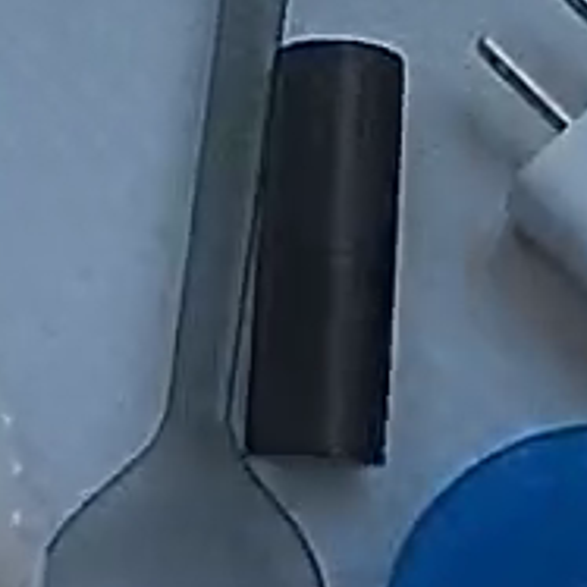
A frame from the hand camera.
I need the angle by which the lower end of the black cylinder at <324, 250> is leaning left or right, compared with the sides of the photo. Left by 4 degrees
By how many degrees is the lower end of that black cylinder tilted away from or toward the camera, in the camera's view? Toward the camera by 8 degrees
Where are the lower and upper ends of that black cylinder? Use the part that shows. <308, 460> and <340, 40>
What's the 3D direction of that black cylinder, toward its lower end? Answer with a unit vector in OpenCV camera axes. x=-0.08, y=0.99, z=-0.12
